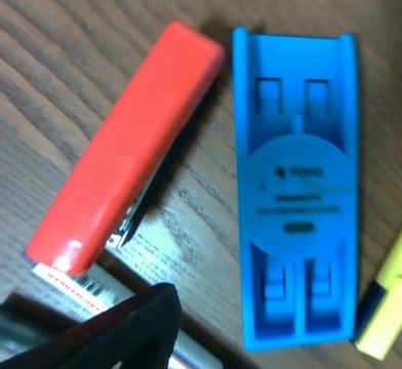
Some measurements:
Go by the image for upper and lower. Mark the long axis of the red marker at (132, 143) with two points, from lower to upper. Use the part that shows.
(53, 269) and (202, 32)

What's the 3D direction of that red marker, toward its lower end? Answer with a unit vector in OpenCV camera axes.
x=-0.48, y=0.88, z=0.04

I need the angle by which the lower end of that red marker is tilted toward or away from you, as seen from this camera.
2 degrees away

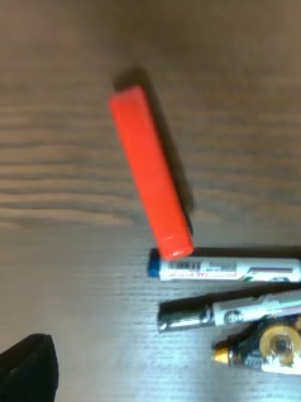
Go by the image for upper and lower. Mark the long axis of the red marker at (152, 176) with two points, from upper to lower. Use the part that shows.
(124, 90) and (179, 258)

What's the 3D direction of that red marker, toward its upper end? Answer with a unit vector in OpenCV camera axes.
x=-0.31, y=-0.95, z=0.05

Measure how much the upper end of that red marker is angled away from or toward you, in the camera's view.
7 degrees away

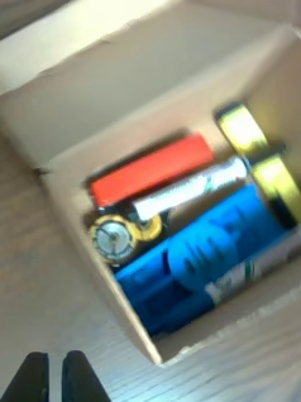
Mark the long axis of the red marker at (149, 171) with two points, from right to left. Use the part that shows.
(209, 144) and (93, 197)

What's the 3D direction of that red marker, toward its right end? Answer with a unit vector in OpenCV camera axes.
x=0.85, y=-0.40, z=0.35

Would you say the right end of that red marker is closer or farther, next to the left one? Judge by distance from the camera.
Farther

